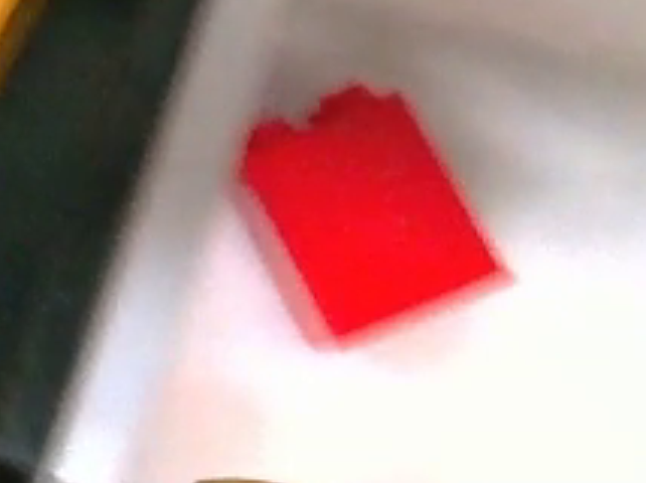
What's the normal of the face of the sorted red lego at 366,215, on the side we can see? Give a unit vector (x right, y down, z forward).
[0.13, -0.07, -0.99]

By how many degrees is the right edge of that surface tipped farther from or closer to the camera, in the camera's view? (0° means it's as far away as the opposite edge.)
farther by 9 deg

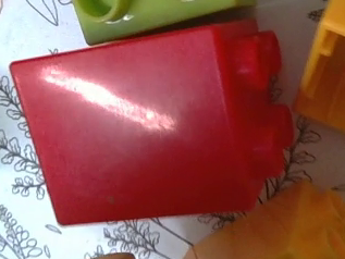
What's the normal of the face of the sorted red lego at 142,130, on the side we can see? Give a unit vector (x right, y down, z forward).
[-0.37, 0.28, -0.89]

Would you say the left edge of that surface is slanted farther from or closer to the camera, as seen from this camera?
farther

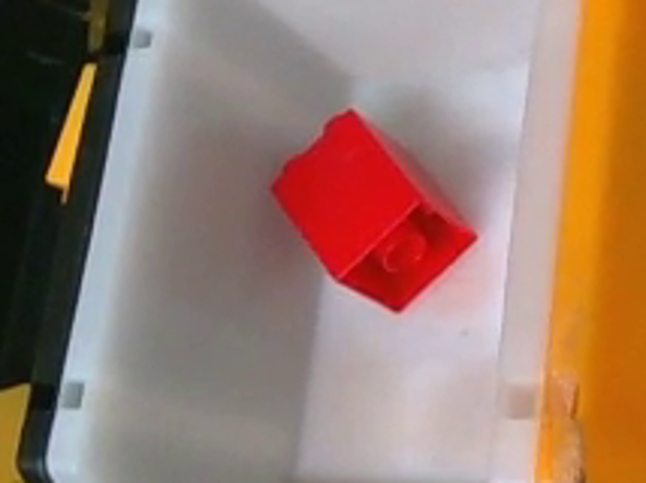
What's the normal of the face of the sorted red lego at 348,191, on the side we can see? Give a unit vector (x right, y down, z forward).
[-0.57, -0.32, -0.76]

